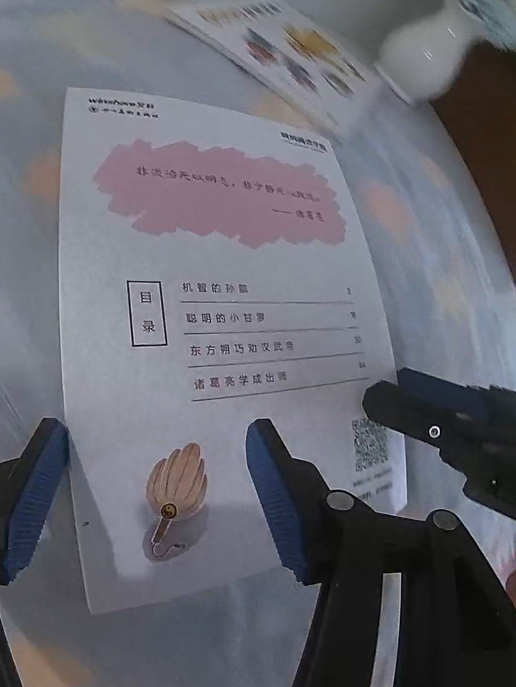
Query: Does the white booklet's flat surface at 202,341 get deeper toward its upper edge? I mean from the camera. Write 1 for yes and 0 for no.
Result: 1
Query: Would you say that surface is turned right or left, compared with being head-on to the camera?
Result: right
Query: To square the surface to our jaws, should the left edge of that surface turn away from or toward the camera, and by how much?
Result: turn it away from the camera by 17 degrees
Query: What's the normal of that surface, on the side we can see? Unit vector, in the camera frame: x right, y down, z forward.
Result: (0.54, -0.23, -0.81)
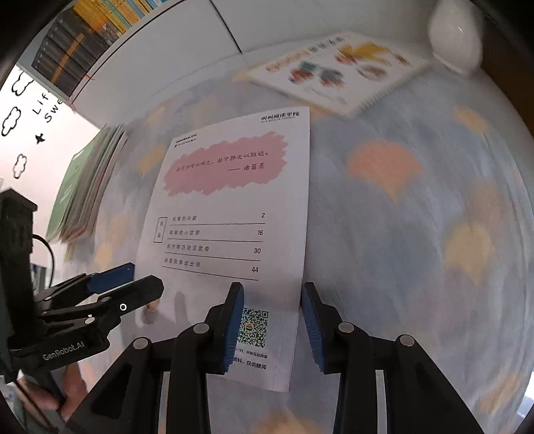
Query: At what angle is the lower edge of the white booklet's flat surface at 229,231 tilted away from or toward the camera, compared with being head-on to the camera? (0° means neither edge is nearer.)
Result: toward the camera by 20 degrees
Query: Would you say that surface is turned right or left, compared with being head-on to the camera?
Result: left
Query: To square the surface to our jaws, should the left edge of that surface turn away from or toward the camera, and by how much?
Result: turn it toward the camera by 18 degrees
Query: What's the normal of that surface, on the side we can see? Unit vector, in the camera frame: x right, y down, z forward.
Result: (-0.32, -0.37, -0.87)
